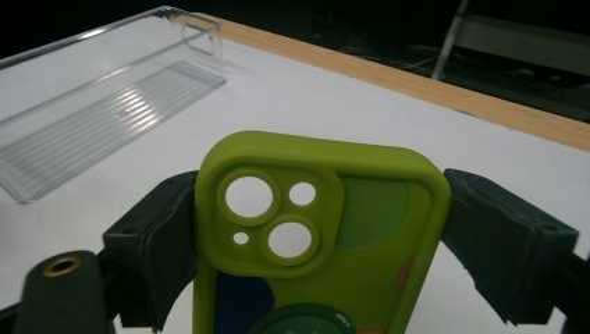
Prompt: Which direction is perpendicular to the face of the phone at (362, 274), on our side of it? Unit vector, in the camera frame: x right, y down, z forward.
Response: [0.06, 0.31, -0.95]

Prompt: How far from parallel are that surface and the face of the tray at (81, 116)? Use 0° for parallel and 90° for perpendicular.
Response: 62 degrees.

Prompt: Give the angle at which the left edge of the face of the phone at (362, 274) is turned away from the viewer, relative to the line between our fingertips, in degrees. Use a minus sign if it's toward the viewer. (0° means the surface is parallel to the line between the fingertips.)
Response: -3

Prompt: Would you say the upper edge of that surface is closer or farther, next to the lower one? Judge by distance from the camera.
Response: Closer.

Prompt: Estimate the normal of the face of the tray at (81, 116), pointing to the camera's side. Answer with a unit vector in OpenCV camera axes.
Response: [0.03, -0.69, -0.72]

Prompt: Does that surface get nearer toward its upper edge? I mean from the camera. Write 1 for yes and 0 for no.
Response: 0

